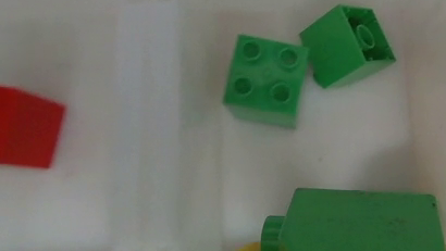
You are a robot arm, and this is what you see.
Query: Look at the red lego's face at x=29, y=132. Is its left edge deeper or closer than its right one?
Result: closer
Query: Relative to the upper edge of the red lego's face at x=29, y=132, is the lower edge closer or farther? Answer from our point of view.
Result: farther
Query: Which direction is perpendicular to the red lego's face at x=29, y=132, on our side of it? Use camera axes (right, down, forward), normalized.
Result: [0.96, 0.15, -0.24]
